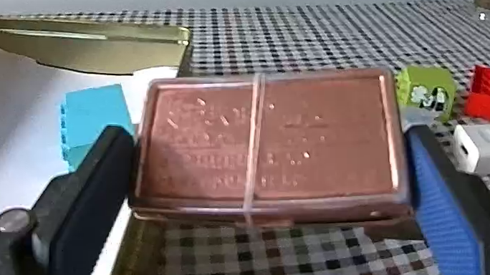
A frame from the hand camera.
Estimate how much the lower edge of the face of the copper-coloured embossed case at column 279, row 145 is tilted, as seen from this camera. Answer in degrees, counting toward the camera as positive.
20

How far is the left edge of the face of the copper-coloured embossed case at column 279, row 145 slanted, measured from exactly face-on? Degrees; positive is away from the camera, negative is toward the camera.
6

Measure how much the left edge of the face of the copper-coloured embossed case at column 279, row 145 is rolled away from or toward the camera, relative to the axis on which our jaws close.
Away by 8 deg

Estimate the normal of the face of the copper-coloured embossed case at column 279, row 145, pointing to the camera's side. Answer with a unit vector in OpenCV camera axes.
[-0.17, -0.36, -0.92]

